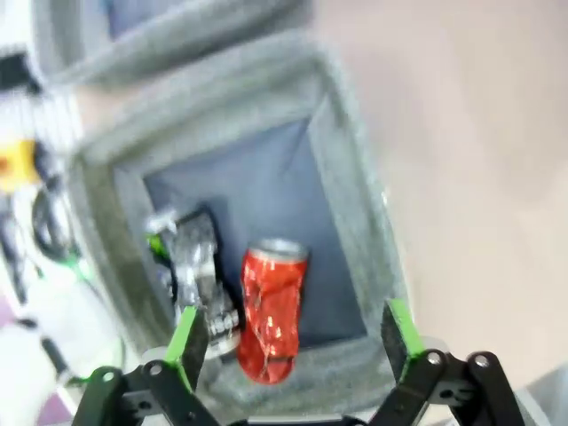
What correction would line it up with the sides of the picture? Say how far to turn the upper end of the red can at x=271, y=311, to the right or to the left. Turn it to the left by 4°
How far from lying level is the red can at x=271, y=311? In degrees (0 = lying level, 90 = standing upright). 10°
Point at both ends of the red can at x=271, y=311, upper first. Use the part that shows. x=277, y=239 and x=266, y=383
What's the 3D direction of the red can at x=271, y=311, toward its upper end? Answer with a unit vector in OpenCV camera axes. x=0.08, y=-1.00, z=0.00
